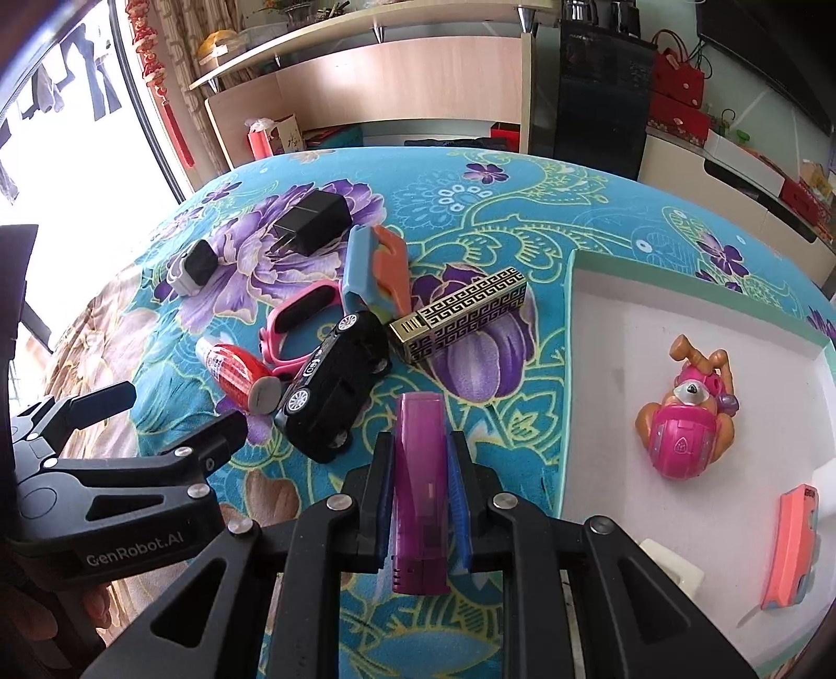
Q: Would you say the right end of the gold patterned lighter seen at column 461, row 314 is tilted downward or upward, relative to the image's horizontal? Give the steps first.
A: Ends: right column 526, row 278; left column 395, row 350
Result: Upward
